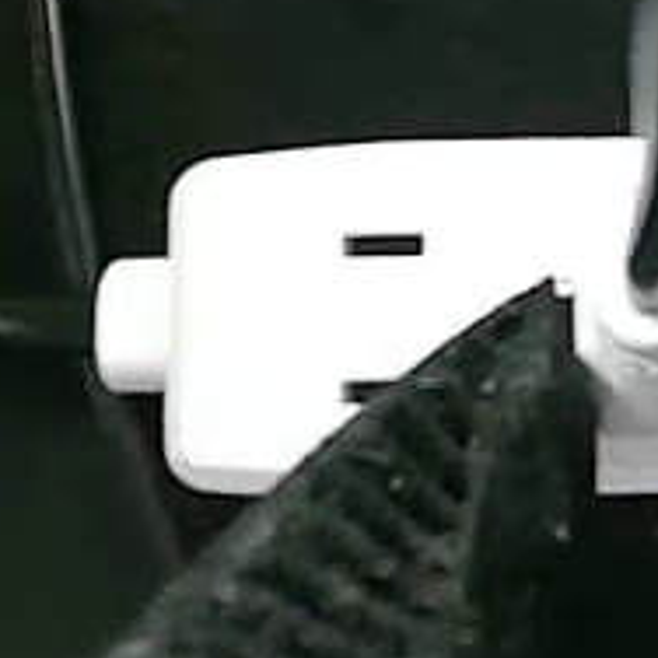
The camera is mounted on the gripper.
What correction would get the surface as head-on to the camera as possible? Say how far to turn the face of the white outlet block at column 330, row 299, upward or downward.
Turn it downward by 3°
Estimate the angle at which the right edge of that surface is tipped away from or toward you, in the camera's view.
Toward me by 17°
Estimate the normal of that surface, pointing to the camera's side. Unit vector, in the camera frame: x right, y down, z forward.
[-0.29, -0.04, -0.96]
